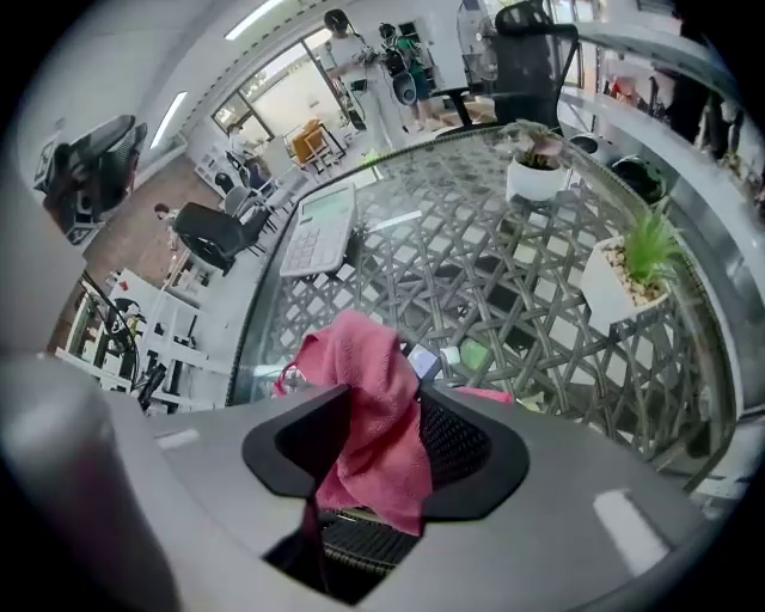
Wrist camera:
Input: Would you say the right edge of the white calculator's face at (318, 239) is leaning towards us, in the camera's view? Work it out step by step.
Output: Normal (right, down, forward): (-0.40, -0.26, -0.88)
Result: yes
